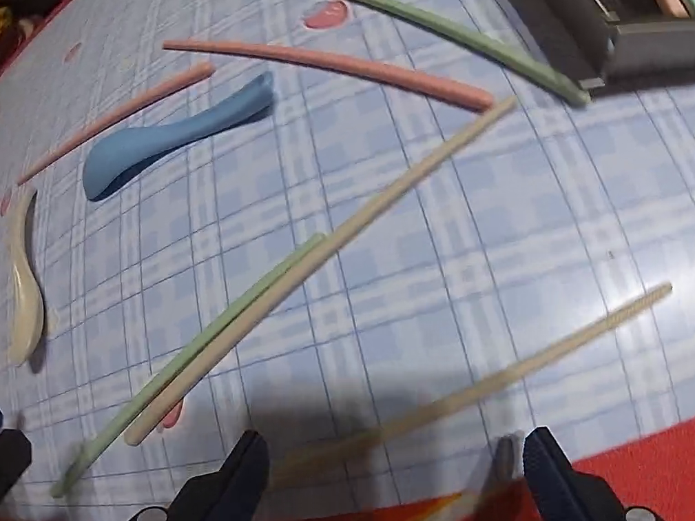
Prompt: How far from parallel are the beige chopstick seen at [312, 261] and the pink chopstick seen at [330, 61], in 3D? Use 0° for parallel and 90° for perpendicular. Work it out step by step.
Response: Ends: right [516, 98]; left [126, 443]
Axis, left to right (right, down, forward): (0.75, -0.65, -0.11)
Other ends: right [493, 104]; left [162, 44]
Other axis, left to right: (0.81, 0.40, -0.43)
Result: 66°

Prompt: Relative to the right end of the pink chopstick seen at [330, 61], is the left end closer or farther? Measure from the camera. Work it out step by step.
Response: Ends: left [162, 44]; right [493, 104]
Axis, right to left (right, down, forward): (-0.81, -0.40, 0.43)
Result: Farther

